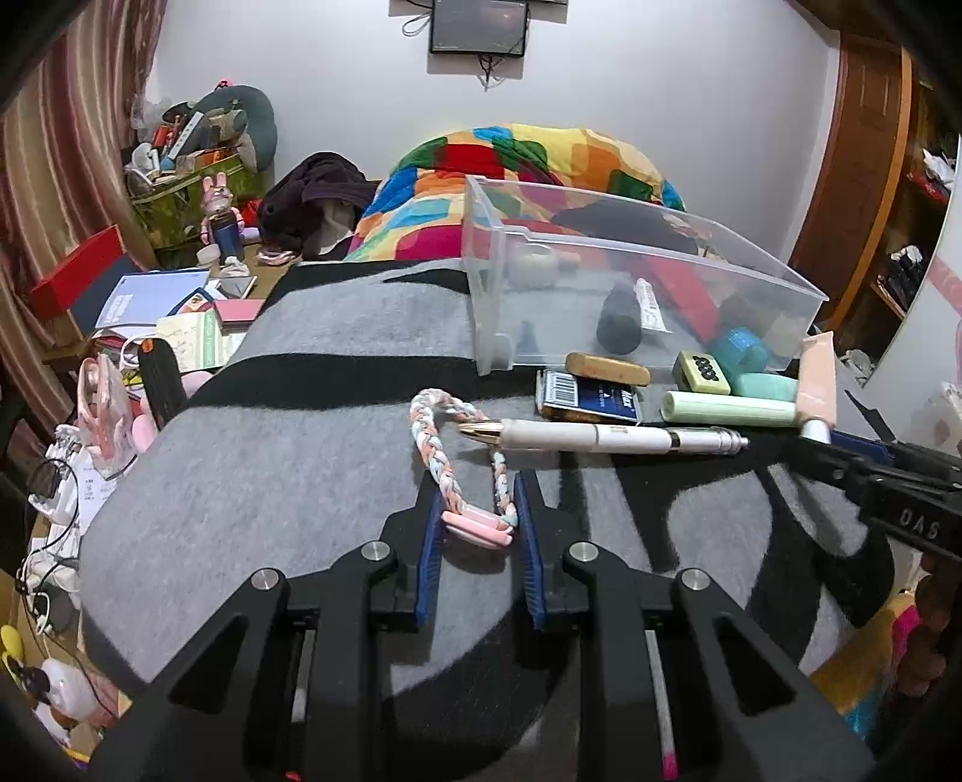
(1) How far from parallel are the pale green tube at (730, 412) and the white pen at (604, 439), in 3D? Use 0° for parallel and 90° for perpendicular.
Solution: 4°
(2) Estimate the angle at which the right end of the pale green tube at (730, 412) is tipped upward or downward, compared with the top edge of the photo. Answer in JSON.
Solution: {"direction": "down", "degrees": 4}
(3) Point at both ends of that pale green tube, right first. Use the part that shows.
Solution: (798, 417) and (661, 406)
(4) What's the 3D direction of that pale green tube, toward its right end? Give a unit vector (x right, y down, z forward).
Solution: [1.00, 0.08, 0.00]
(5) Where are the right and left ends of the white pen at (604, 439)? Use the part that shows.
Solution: (748, 442) and (458, 432)
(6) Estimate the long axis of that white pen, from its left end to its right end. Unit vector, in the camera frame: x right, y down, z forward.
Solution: [0.99, 0.07, 0.08]
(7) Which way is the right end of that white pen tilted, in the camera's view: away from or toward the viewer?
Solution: away
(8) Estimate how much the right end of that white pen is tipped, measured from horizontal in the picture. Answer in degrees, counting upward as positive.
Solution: -2
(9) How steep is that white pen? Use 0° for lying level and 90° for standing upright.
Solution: 2°
